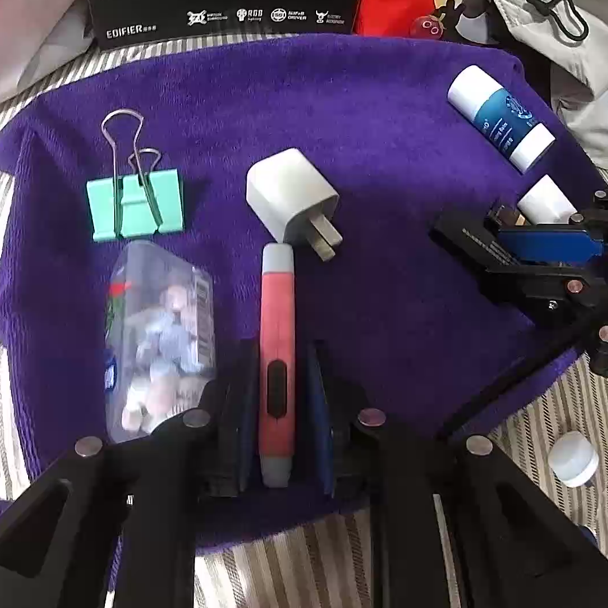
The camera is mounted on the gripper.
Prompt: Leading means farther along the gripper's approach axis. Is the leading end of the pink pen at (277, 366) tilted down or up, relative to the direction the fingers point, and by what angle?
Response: 47° up

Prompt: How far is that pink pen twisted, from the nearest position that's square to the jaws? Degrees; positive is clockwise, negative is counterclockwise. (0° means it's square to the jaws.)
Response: 0

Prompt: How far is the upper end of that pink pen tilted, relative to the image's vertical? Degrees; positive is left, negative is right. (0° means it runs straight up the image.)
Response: 0

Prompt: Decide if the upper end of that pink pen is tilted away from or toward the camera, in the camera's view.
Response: Away

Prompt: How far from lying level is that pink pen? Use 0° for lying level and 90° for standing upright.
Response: 1°

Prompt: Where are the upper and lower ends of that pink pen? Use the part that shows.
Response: (278, 244) and (277, 487)

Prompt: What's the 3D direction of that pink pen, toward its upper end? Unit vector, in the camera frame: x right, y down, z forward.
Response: [-0.02, -0.94, 0.34]

